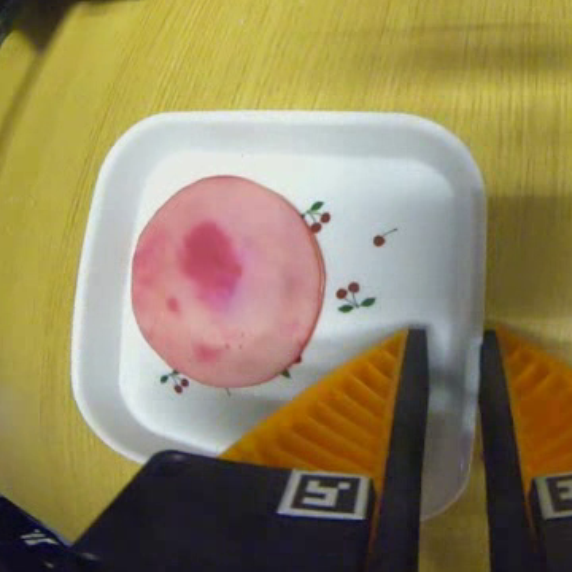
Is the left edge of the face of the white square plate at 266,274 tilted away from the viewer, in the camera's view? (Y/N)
Y
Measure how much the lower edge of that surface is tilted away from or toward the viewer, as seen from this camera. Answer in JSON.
{"direction": "toward", "degrees": 4}
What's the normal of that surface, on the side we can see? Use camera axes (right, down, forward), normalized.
[-0.39, -0.04, -0.92]
